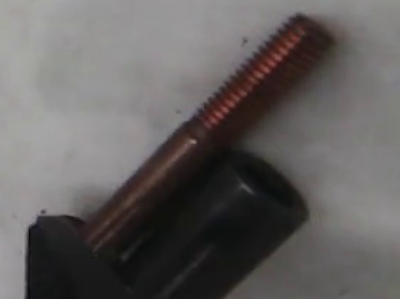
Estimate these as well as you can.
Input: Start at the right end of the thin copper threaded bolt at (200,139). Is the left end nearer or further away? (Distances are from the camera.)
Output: further away
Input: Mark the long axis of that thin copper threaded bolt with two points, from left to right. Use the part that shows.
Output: (89,244) and (322,25)
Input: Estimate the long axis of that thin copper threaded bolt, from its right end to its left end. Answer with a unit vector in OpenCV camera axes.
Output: x=-0.68, y=0.68, z=0.29
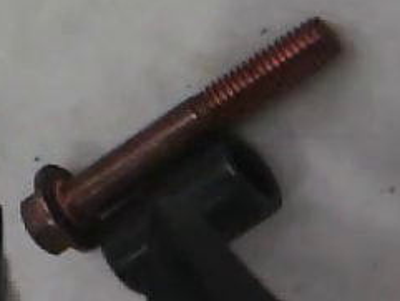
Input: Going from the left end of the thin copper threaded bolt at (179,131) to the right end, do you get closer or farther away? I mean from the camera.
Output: closer
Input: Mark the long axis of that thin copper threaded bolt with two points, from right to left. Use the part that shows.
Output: (333,30) and (28,230)
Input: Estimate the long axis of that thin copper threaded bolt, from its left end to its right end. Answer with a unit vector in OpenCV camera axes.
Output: x=0.80, y=-0.52, z=-0.31
